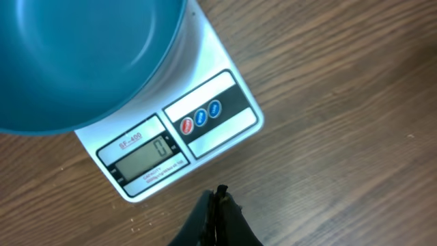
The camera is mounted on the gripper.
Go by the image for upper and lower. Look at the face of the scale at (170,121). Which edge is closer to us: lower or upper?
upper
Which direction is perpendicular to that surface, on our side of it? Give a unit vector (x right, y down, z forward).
(0.03, 0.18, -0.98)
